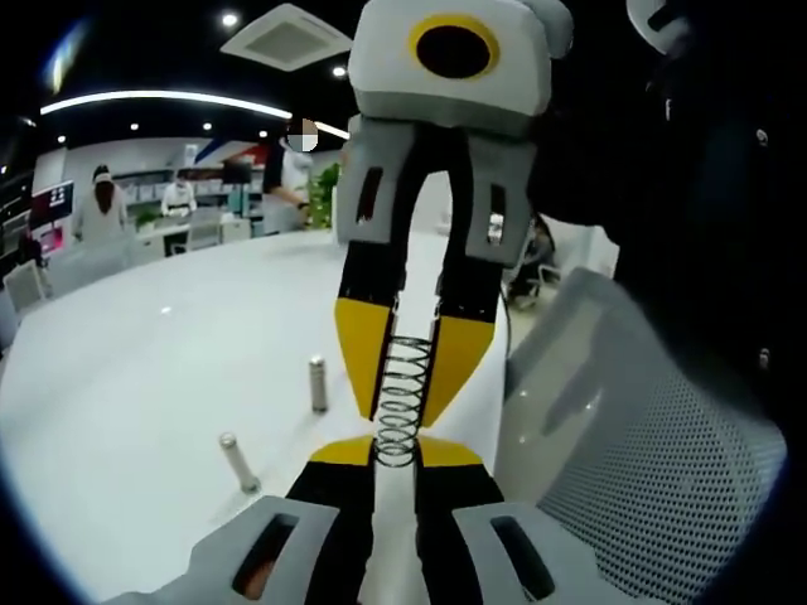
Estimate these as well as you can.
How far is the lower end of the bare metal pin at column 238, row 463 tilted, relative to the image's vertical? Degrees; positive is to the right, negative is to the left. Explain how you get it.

Ends: lower column 254, row 492; upper column 224, row 434
Result: 28

